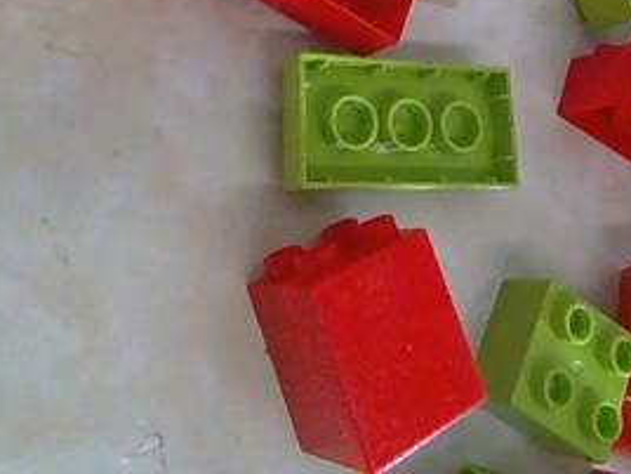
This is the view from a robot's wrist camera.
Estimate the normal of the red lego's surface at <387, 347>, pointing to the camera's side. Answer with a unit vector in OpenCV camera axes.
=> x=0.44, y=-0.03, z=-0.90
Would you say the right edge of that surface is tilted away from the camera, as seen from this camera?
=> yes
